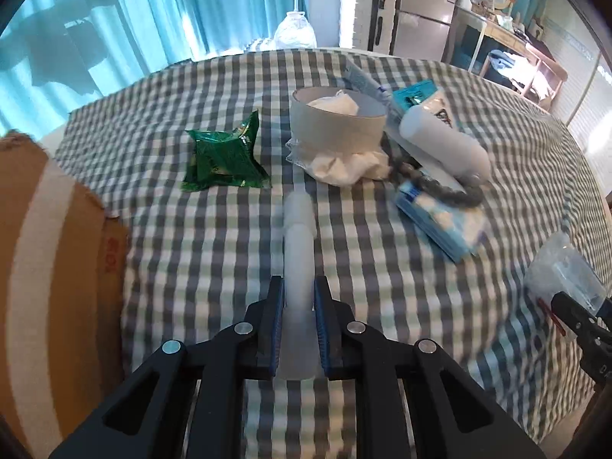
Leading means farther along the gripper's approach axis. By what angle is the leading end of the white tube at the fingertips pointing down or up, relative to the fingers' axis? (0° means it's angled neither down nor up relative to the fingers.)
46° up

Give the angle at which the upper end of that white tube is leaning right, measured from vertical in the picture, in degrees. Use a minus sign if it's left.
-1

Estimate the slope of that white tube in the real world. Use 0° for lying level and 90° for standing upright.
8°

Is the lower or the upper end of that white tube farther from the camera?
the upper end

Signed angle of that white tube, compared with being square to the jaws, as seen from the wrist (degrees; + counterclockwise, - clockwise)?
1

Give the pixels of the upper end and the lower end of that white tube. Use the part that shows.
(297,192) and (301,379)

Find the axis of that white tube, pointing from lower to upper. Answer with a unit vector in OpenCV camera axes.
x=-0.03, y=-0.89, z=0.46

